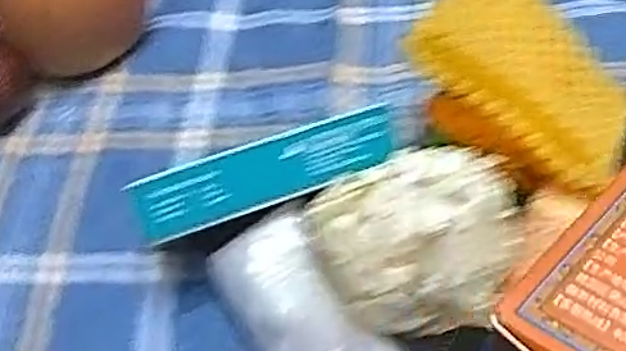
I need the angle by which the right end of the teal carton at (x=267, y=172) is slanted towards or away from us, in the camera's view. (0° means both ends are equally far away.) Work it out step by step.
Ends: right (x=401, y=123); left (x=136, y=224)
Axis, left to right (right, down, forward): [0.93, -0.34, 0.11]
Result: 3 degrees away
